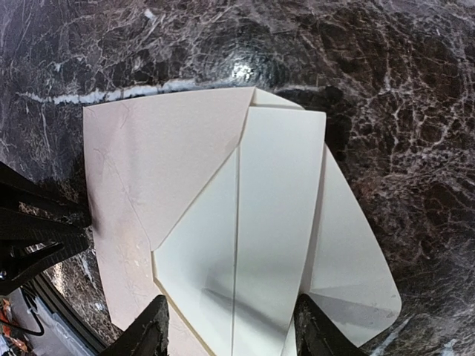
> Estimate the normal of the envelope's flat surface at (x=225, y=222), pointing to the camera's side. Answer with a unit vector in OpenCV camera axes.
[-0.42, 0.15, -0.90]
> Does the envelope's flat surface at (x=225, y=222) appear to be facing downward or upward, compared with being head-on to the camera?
Down
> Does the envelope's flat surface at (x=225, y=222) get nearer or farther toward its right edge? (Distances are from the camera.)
Nearer
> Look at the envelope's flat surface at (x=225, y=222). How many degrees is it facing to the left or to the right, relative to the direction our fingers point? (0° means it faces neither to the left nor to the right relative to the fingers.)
Left by 27°
